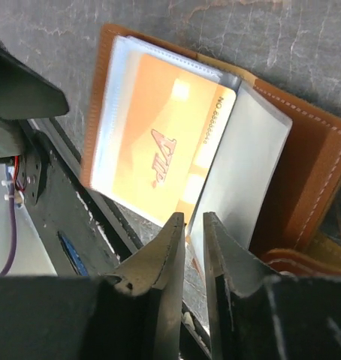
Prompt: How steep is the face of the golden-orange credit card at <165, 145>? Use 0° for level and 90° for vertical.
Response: 22 degrees

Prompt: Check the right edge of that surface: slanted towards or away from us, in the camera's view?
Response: towards

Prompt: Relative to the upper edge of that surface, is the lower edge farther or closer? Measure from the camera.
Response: farther

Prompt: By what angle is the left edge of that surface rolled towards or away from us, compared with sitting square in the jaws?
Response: away by 26 degrees

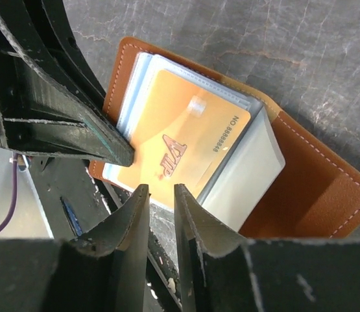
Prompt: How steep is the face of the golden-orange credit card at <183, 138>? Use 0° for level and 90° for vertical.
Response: 40 degrees

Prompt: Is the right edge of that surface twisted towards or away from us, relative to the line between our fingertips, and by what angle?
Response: towards by 17 degrees

